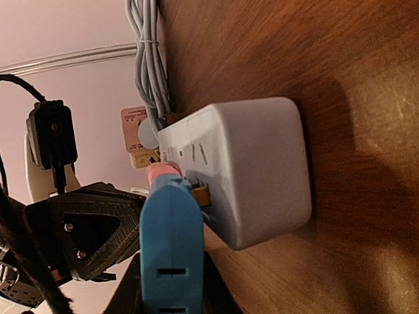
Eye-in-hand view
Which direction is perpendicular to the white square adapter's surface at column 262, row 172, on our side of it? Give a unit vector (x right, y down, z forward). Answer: (0.29, 0.05, -0.96)
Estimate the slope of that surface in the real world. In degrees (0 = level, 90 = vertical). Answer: 90°
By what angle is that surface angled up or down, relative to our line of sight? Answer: down by 7°
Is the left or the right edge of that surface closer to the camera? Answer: the left edge
